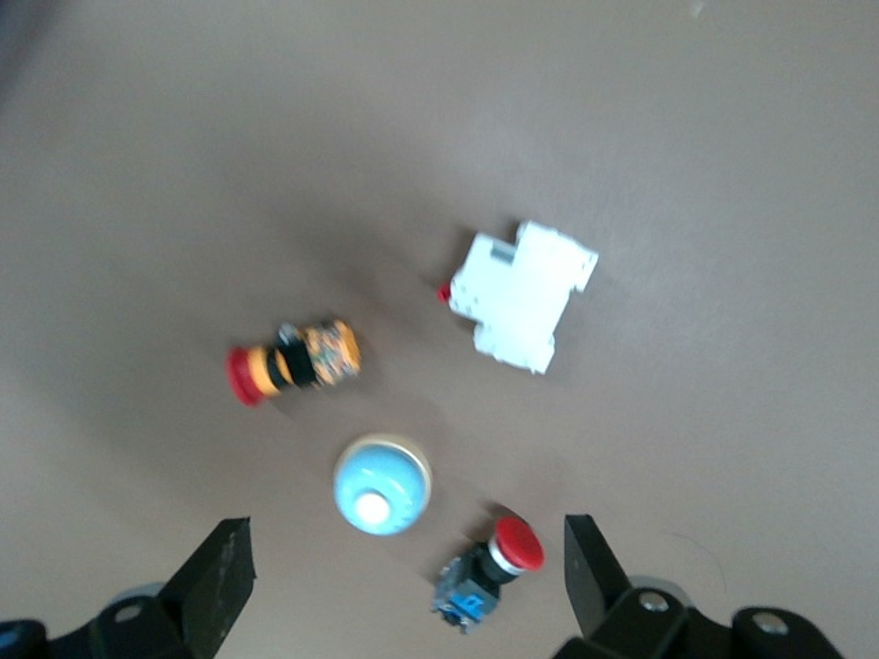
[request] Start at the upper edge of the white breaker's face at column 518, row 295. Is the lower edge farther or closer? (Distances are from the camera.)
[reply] farther
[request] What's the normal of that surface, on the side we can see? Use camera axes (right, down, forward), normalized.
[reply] (-0.10, 0.21, -0.97)
